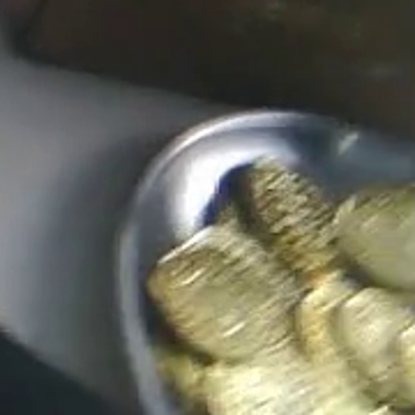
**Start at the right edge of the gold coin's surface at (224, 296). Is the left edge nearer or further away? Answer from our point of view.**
nearer

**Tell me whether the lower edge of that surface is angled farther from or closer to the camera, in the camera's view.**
closer

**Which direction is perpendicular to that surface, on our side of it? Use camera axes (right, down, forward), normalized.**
x=0.62, y=-0.53, z=-0.58

